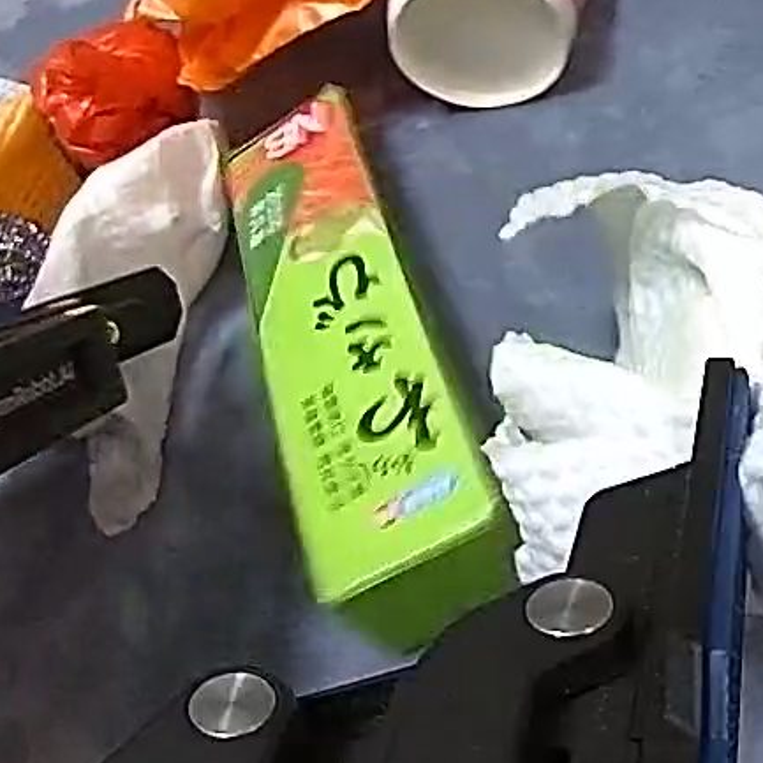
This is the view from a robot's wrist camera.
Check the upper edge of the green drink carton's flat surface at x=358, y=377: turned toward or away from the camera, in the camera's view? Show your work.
Normal (right, down, forward): [-0.46, -0.55, -0.70]
Result: away

